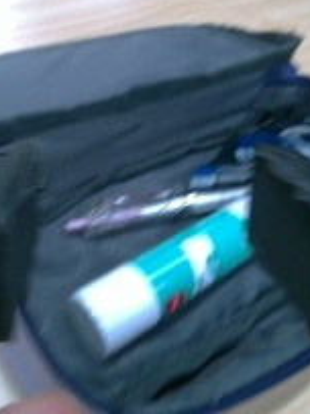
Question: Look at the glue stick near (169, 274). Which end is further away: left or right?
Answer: the right end

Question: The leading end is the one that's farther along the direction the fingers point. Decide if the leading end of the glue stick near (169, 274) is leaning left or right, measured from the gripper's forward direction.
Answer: right

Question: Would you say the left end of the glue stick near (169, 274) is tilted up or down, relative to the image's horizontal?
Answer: down

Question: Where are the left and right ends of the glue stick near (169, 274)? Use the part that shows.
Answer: (79, 334) and (258, 213)

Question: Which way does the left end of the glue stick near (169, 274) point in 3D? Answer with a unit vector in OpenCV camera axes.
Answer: (-0.73, 0.42, -0.54)

